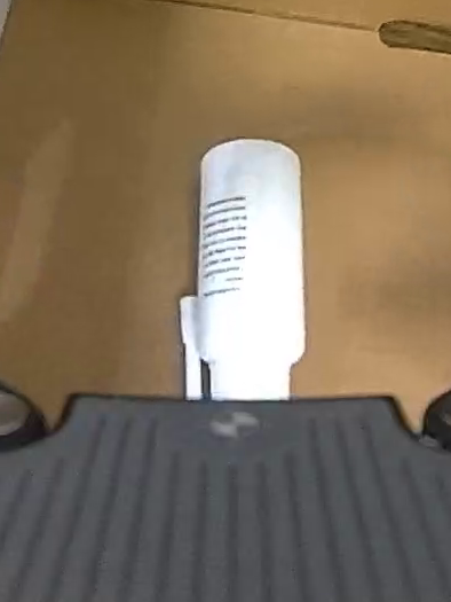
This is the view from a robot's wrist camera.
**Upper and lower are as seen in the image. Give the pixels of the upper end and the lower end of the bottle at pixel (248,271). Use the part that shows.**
(253,139) and (243,403)

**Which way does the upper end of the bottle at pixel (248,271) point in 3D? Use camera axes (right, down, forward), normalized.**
(0.04, -0.99, 0.15)

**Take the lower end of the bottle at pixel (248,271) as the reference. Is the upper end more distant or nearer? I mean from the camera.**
More distant.

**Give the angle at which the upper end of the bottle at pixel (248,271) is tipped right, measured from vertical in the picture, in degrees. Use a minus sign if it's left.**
2

